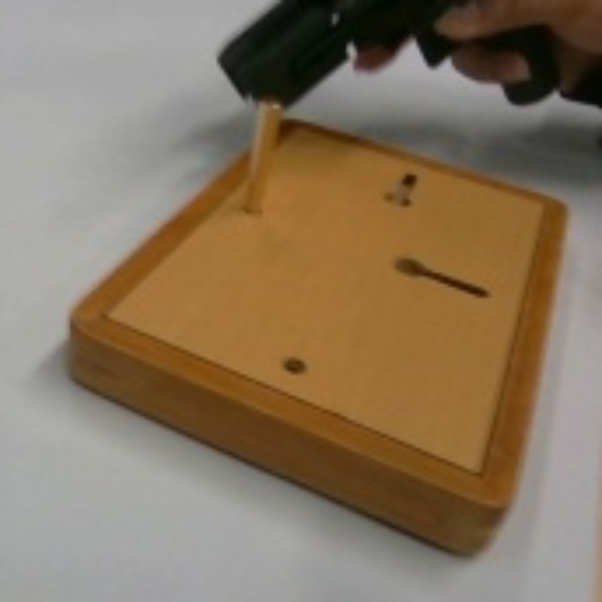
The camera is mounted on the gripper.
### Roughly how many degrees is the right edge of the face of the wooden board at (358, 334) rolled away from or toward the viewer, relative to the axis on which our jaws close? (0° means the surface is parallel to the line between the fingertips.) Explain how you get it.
Normal (right, down, forward): [0.19, -0.79, -0.58]
Line between the fingertips: [0.99, 0.00, 0.15]
Result: 6 degrees away

